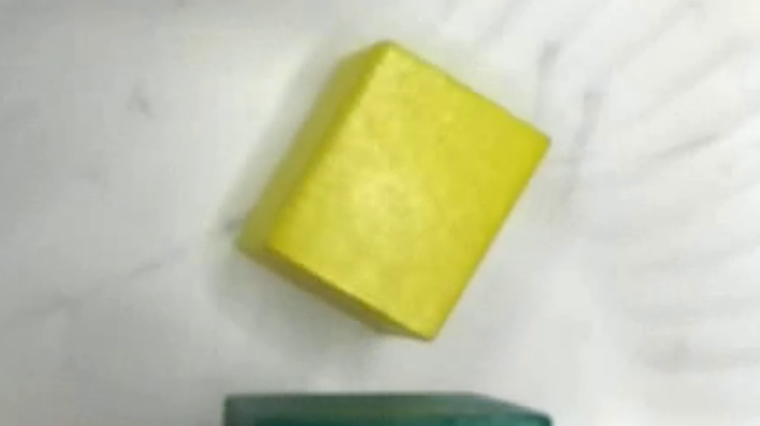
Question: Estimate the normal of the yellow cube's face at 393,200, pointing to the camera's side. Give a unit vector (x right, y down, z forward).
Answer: (0.28, 0.00, -0.96)

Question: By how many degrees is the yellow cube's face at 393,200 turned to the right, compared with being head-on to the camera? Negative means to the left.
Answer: 17

